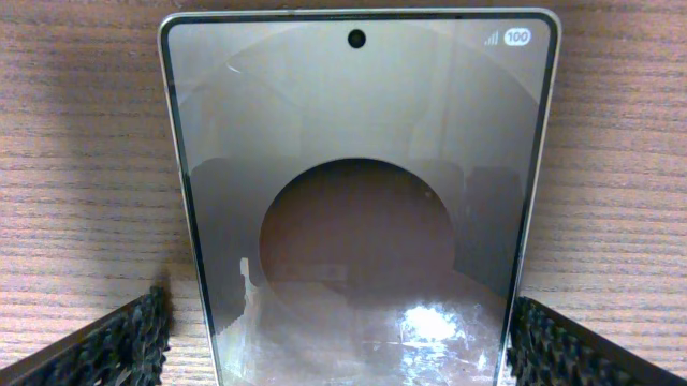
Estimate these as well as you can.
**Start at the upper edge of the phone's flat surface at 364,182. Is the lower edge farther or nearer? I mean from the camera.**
Farther

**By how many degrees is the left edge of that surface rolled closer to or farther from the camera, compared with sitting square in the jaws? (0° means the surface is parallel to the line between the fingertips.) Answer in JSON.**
{"direction": "none", "degrees": 0}

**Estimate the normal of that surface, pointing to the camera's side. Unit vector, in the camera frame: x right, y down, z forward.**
[-0.01, 0.32, -0.95]

